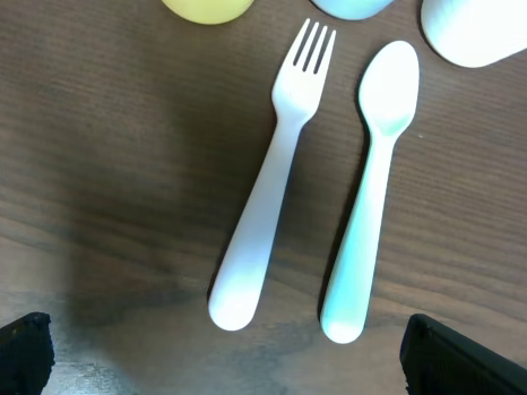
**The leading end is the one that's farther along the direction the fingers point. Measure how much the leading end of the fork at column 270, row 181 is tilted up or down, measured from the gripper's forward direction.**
up by 51 degrees

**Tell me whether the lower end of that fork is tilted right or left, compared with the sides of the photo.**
left

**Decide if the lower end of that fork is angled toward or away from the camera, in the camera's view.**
toward

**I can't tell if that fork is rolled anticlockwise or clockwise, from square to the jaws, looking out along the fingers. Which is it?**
clockwise

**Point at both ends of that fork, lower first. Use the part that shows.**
column 224, row 329 and column 320, row 22

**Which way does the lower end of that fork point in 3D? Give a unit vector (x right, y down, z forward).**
(-0.28, 0.92, -0.27)

